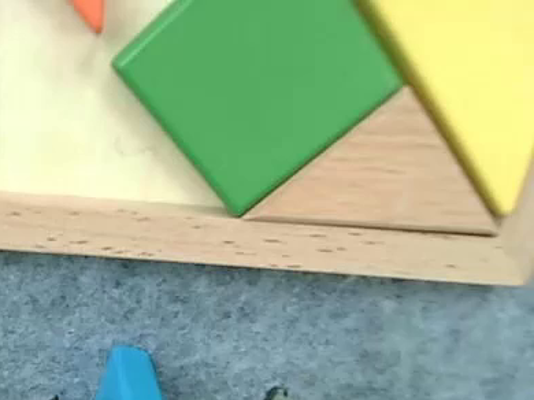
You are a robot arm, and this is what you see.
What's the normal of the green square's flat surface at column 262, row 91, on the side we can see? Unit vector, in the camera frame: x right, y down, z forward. (0.25, 0.24, -0.94)
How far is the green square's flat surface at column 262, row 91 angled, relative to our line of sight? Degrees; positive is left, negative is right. -14
